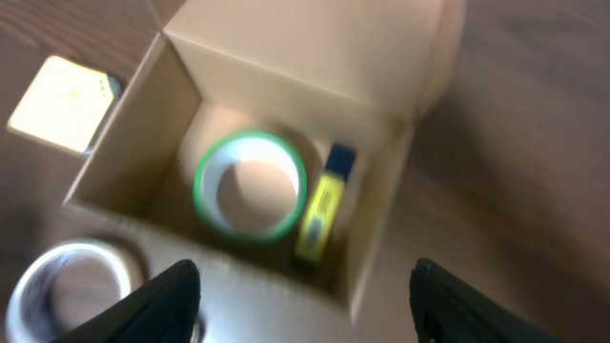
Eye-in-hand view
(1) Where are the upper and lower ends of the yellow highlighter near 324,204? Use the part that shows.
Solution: 343,145 and 304,265
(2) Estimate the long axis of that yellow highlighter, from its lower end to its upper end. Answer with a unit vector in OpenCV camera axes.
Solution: (0.32, -0.93, 0.20)
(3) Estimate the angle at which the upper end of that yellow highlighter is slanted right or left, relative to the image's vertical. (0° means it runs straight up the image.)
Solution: 18° right
